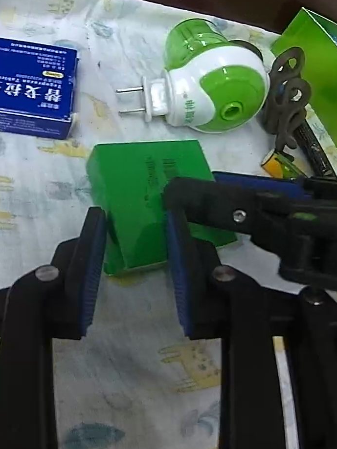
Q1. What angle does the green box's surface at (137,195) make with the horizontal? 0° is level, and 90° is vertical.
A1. 3°.

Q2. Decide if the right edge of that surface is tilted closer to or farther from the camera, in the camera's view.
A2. Farther from the camera.

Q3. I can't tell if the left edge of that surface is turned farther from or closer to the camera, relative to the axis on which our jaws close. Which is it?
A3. Closer to the camera.

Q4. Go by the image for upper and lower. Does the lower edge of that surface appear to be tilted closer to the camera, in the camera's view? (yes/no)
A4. Yes.

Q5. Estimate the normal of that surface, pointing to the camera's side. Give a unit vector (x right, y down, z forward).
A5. (0.40, -0.30, -0.87)

